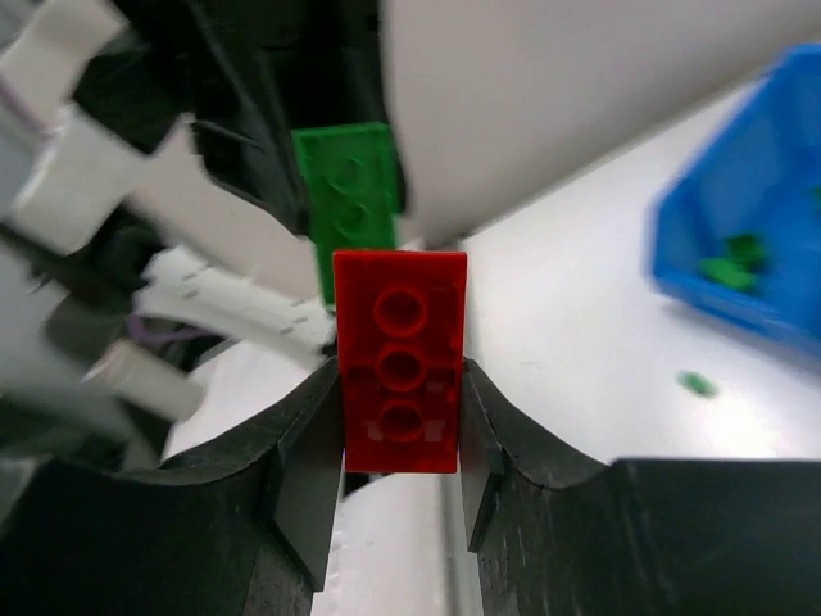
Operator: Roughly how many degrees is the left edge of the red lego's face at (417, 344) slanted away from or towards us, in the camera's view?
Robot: 0°
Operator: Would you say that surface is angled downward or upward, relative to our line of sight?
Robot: downward
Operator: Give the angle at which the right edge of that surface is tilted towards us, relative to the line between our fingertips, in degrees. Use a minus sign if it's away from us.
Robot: 0
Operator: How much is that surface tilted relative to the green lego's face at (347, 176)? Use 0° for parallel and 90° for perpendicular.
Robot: 17°
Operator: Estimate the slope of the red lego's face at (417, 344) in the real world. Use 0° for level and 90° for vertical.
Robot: 68°
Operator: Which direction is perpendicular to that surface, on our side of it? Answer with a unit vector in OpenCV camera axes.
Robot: x=-0.02, y=0.34, z=-0.94
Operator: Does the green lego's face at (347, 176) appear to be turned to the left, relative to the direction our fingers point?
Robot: no
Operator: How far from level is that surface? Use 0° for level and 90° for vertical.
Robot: 71°
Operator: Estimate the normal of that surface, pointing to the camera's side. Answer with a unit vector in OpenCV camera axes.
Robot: x=0.23, y=0.19, z=-0.95
